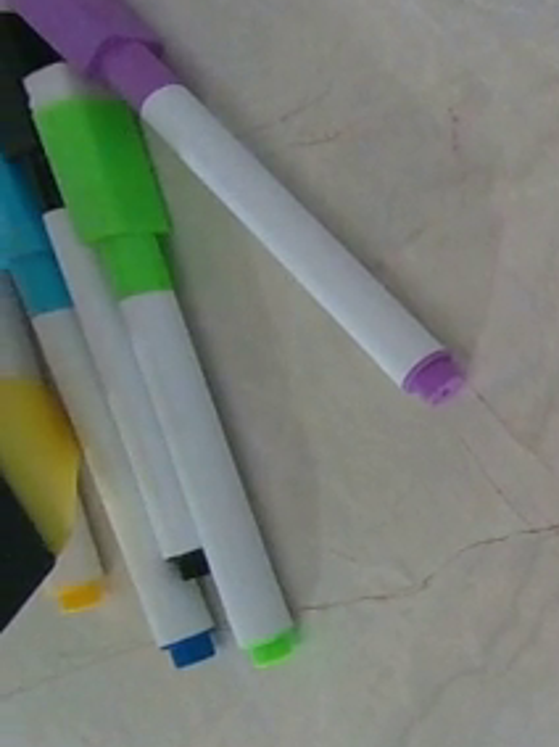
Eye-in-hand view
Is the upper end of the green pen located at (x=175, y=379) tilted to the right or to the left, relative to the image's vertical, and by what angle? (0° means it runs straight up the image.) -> 20° left
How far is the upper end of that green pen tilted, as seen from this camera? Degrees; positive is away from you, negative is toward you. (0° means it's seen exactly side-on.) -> 1
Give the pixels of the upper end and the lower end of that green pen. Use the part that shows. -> (x=63, y=63) and (x=276, y=662)
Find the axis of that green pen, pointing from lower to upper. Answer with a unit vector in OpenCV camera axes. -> [-0.28, -0.96, 0.00]
